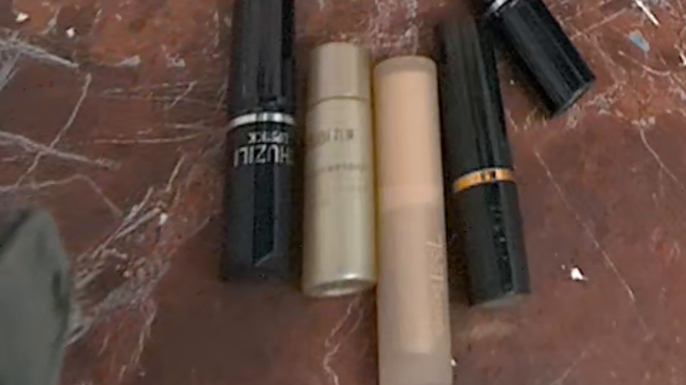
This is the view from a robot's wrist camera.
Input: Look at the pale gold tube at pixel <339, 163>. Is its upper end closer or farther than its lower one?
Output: farther
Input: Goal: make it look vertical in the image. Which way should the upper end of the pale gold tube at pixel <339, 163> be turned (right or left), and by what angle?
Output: turn it 1° left
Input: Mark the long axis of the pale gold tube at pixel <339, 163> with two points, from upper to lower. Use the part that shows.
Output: <340, 42> and <338, 296>
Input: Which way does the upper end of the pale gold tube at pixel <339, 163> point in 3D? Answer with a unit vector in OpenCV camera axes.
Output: (-0.03, -0.96, 0.26)
